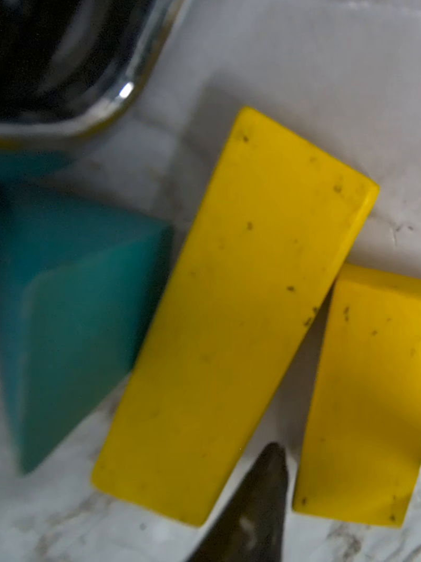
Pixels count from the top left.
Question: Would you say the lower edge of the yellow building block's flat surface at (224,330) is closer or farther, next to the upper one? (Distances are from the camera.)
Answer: Farther

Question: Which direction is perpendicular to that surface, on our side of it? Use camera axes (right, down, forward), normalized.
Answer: [-0.34, 0.33, -0.88]

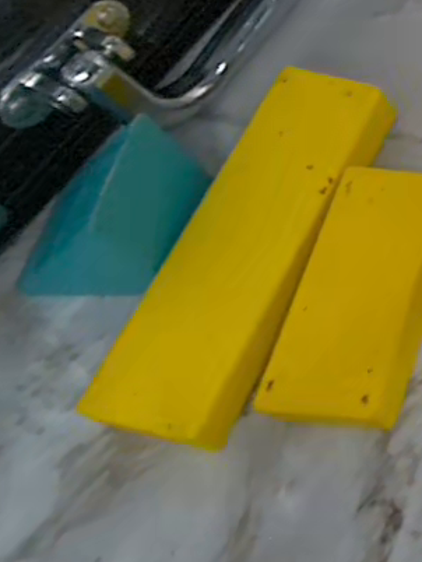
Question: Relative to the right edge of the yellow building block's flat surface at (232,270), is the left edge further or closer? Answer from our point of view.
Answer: Further

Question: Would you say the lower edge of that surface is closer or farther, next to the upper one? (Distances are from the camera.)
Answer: Closer

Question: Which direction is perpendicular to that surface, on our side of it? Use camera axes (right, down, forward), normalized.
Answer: [-0.45, -0.35, -0.82]

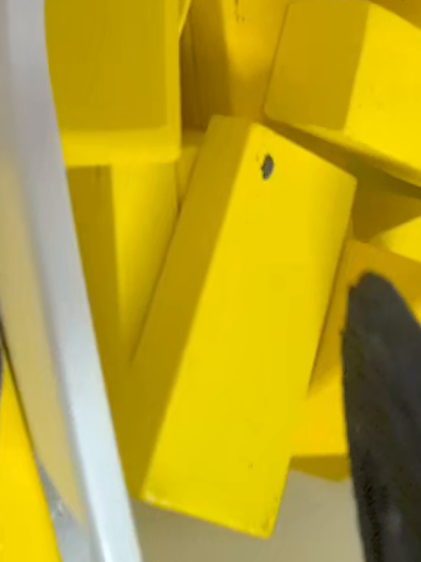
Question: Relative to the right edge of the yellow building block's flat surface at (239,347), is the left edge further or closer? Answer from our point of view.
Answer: Closer

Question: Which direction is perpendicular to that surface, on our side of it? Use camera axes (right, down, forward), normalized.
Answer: [0.57, 0.22, -0.79]

